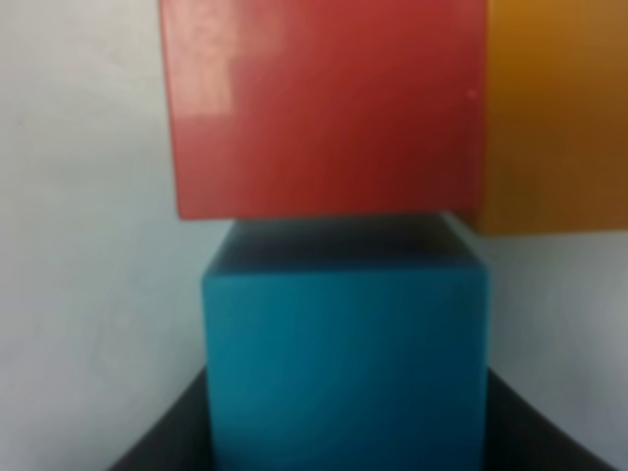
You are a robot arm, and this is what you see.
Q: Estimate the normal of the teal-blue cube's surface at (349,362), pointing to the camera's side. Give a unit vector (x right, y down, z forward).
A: x=0.00, y=0.24, z=-0.97
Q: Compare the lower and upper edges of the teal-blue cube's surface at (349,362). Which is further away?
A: Lower.
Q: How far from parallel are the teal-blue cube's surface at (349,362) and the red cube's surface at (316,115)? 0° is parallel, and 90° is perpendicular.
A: 2 degrees.
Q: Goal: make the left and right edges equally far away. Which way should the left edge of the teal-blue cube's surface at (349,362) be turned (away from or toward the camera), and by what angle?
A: Turn it 3 degrees away from the camera.
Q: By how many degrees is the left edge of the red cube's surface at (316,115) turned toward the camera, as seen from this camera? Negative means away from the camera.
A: 2
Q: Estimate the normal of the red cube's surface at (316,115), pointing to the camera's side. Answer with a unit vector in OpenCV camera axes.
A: x=0.03, y=0.21, z=-0.98
